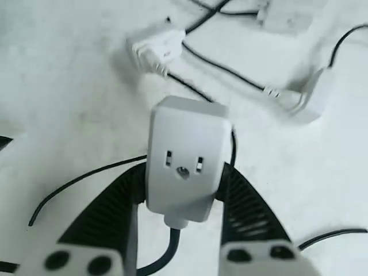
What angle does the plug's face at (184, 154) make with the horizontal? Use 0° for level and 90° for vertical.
38 deg.
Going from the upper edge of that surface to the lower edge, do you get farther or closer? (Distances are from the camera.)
Farther.
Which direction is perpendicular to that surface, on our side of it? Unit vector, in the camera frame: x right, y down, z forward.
x=-0.12, y=0.36, z=-0.93
